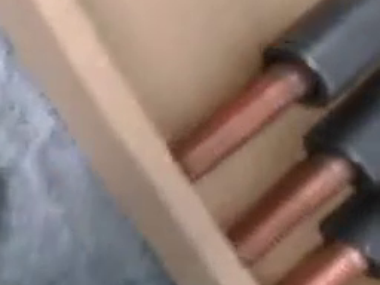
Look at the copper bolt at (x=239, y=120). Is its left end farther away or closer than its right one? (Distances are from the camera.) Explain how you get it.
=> Ends: left (x=179, y=166); right (x=304, y=70)
Axis, right to left (right, down, forward): x=-0.75, y=0.62, z=-0.20
Result: closer
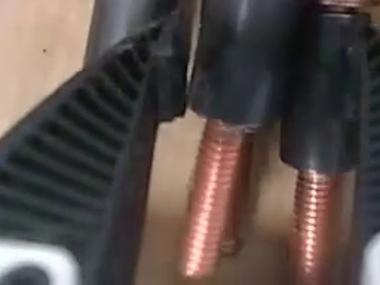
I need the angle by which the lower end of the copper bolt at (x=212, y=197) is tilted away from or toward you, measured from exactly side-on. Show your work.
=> Ends: lower (x=196, y=278); upper (x=227, y=122)
Axis, upper to lower (right, down, forward): x=-0.19, y=0.96, z=0.20
Result: 16° away
